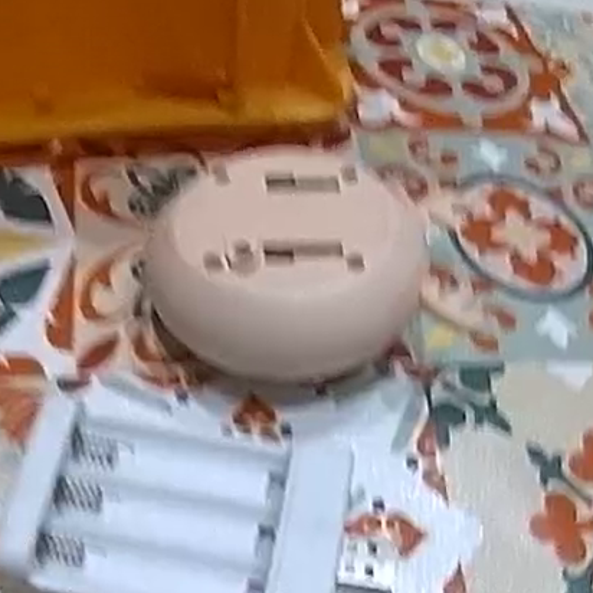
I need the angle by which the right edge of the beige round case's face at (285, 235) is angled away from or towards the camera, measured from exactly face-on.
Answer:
2° towards
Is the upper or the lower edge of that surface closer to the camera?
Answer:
lower
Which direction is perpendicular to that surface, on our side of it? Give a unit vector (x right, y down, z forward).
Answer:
(-0.02, -0.68, -0.73)
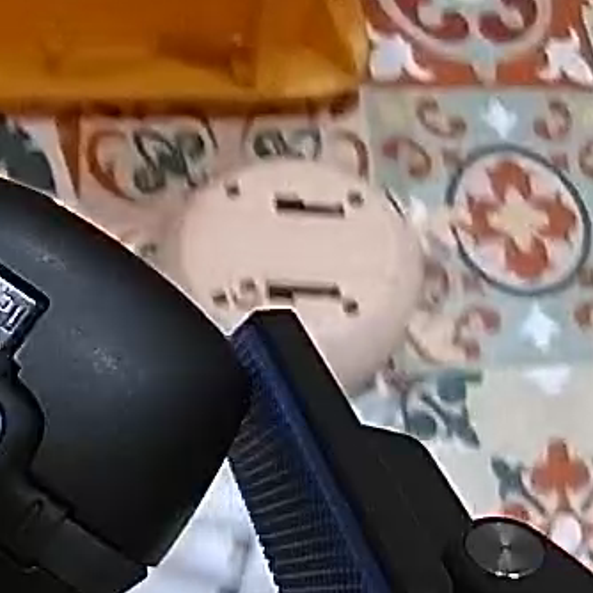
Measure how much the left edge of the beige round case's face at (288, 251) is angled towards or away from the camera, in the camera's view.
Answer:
3° towards
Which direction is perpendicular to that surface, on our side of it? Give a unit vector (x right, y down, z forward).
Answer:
(0.05, -0.51, -0.86)
